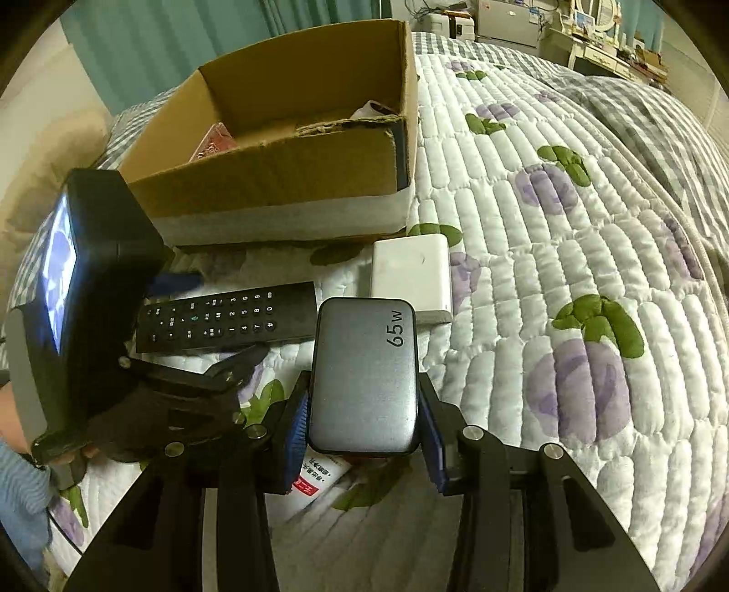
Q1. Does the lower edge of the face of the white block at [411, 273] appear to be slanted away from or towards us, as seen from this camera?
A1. Towards.

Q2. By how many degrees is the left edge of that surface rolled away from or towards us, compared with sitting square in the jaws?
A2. 15° away.

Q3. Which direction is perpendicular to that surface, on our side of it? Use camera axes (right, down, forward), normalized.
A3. (-0.26, -0.34, -0.90)

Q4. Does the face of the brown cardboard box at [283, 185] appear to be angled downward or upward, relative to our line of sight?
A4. Down.

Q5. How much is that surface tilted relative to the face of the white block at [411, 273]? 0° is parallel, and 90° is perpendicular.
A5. 90°.

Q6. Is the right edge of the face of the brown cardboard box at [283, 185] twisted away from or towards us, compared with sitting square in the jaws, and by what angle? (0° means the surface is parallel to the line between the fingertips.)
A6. 3° towards.

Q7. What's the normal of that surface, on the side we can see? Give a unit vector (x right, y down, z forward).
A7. (-0.05, 0.94, -0.34)

